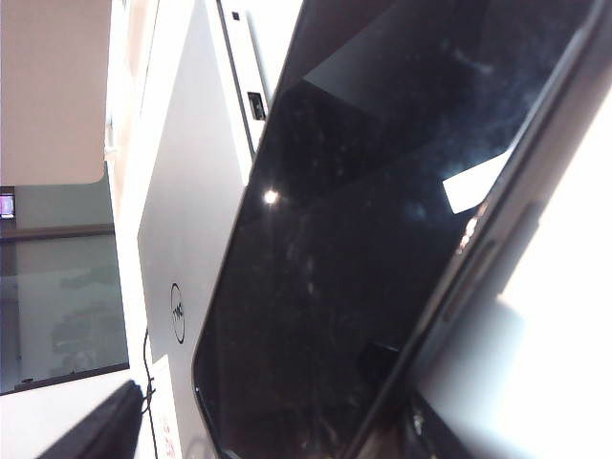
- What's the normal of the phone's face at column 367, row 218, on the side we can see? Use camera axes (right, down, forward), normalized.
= [-0.82, 0.01, -0.57]
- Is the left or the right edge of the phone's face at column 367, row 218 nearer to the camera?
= the right edge
